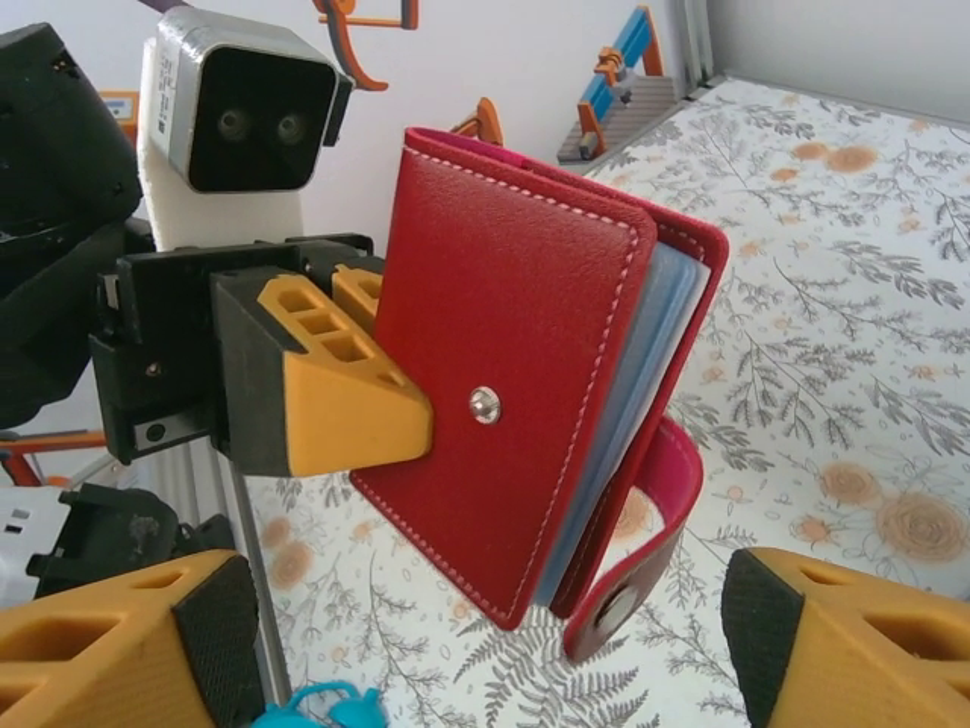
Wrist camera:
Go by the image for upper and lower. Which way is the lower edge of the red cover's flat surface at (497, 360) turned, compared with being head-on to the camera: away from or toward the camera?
away
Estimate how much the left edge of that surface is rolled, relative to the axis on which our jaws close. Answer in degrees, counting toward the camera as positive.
-41
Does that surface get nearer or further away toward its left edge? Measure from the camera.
further away
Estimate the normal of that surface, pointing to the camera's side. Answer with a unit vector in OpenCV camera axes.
[-0.66, 0.20, -0.72]
